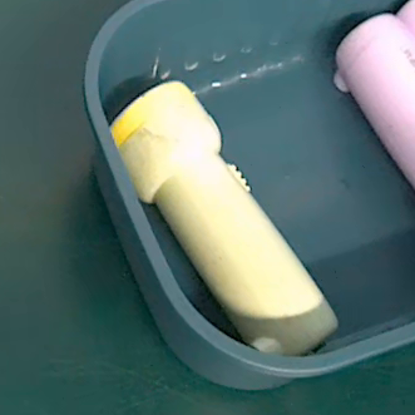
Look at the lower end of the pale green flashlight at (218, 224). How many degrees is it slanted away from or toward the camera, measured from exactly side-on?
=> Toward by 5°
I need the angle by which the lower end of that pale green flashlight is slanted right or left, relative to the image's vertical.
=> Right by 32°
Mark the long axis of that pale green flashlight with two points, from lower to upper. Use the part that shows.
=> (302, 359) and (138, 96)
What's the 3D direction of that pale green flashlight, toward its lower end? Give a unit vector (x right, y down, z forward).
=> (0.55, 0.83, -0.11)
